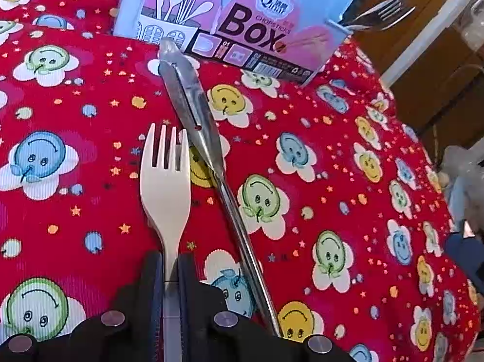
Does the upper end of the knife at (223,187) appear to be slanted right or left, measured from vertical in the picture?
left
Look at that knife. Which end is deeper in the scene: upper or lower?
the upper end
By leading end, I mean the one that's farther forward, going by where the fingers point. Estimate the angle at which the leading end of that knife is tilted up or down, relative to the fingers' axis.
50° up
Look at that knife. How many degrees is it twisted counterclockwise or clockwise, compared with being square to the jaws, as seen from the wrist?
20° counterclockwise
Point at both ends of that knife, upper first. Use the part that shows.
(164,38) and (274,338)
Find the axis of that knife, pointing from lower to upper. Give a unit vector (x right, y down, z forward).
x=-0.35, y=-0.88, z=0.33
